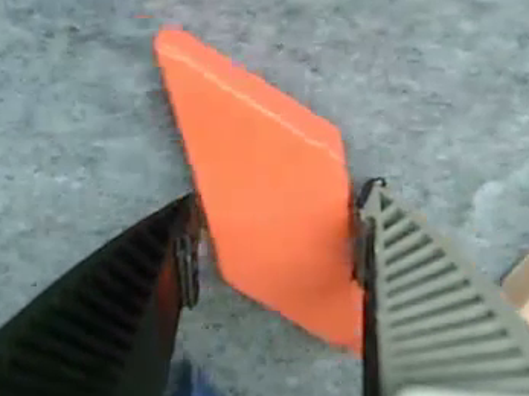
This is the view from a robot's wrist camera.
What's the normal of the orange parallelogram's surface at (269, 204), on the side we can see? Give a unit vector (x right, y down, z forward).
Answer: (-0.06, 0.61, -0.79)
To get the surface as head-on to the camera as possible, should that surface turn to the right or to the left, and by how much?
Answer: Turn it right by 4°
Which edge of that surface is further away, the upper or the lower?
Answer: Lower
